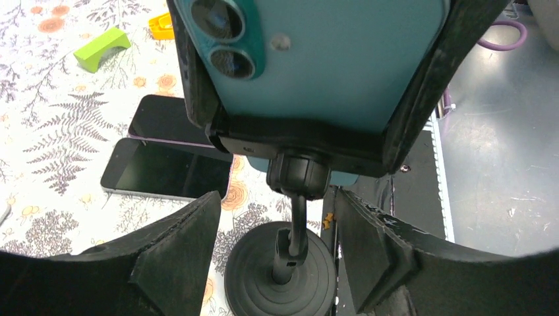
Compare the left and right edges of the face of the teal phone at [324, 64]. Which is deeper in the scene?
Left

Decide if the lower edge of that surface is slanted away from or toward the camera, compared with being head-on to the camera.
Away

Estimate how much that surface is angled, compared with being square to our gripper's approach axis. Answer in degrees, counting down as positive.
12

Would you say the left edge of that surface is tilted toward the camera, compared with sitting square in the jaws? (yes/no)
No

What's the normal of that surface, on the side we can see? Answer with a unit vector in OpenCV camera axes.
[-0.22, 0.86, -0.46]

